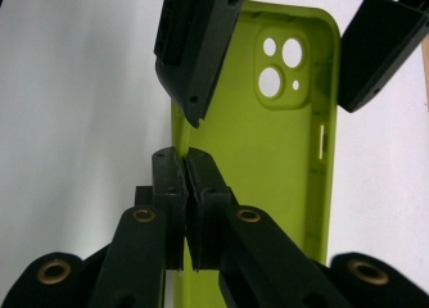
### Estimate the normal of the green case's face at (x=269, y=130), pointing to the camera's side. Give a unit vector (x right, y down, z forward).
(0.43, 0.17, -0.89)

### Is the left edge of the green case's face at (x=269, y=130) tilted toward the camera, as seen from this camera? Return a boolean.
true

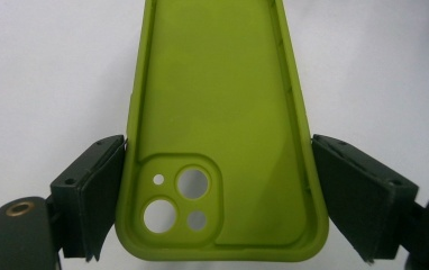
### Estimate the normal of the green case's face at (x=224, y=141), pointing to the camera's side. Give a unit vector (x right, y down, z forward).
(0.09, -0.40, -0.91)

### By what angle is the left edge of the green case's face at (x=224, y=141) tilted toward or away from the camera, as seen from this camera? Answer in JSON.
{"direction": "toward", "degrees": 8}

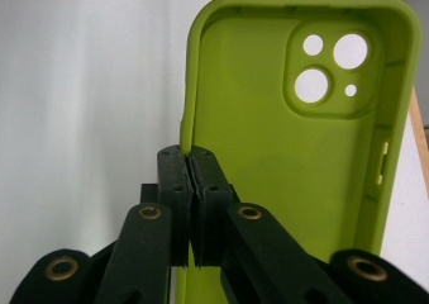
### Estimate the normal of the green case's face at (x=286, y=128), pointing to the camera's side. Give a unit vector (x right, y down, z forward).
(0.11, 0.16, -0.98)

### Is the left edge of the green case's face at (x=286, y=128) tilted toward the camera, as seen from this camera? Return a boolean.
true

